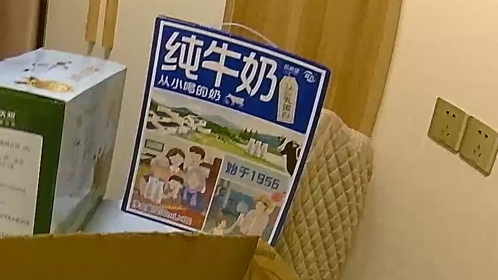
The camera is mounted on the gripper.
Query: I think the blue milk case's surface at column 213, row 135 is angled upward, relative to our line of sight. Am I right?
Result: No.
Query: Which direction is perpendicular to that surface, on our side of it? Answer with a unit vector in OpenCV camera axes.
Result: x=0.05, y=0.25, z=-0.97
